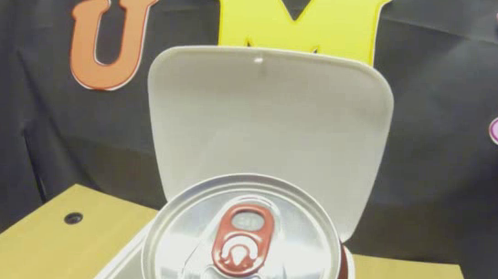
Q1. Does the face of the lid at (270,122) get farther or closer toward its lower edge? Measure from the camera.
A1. Farther.

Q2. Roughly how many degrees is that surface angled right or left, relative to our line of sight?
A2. Left by 10°.

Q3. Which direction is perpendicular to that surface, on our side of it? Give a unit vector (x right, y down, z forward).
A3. [-0.22, 0.40, -0.89]

